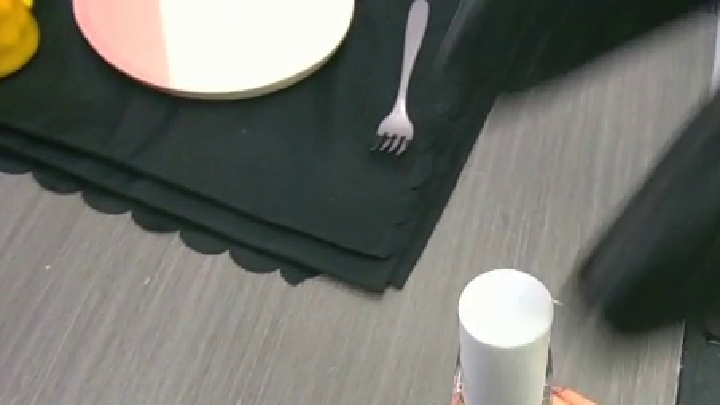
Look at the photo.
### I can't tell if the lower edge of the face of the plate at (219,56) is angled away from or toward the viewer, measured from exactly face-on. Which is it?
toward

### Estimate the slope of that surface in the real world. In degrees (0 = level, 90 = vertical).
4 degrees

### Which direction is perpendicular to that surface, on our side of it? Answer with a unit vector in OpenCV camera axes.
(-0.07, -0.64, -0.77)

